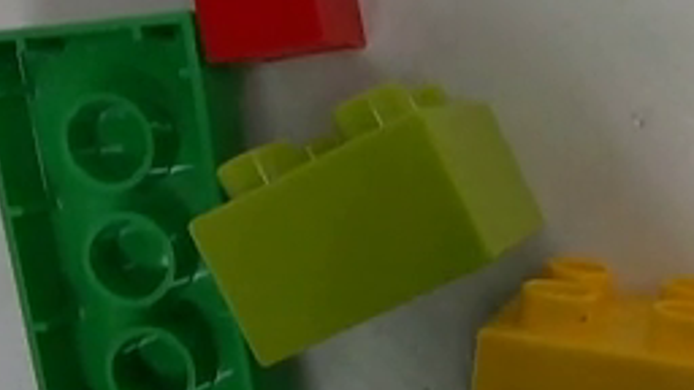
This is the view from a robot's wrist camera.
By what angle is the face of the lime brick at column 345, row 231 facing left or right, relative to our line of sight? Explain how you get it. Normal (right, down, forward): [-0.35, 0.12, -0.93]
Result: 21 deg left
